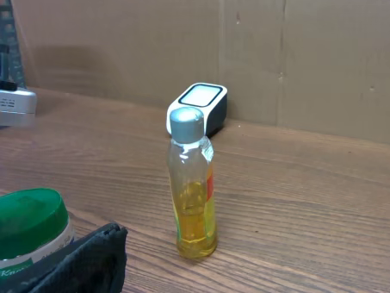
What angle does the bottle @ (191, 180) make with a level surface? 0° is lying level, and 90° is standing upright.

84°

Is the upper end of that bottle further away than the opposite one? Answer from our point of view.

no

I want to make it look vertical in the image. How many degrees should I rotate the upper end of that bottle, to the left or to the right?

turn it 5° right

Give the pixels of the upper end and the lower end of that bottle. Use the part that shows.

(184, 107) and (199, 257)

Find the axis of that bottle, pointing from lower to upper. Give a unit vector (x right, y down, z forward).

(-0.08, -0.93, -0.36)

